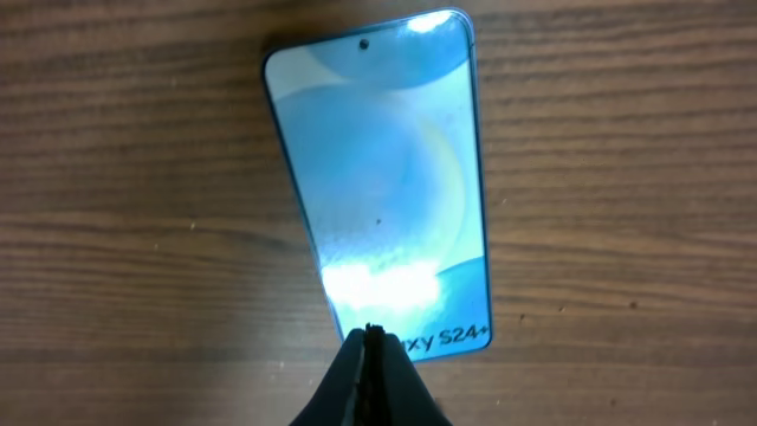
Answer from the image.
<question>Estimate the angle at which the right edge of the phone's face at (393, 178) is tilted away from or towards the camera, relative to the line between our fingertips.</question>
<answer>5° away from the camera</answer>
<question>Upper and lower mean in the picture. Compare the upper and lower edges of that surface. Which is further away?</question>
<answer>the lower edge</answer>
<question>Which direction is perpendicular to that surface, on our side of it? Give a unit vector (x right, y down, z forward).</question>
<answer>x=0.07, y=0.42, z=-0.90</answer>
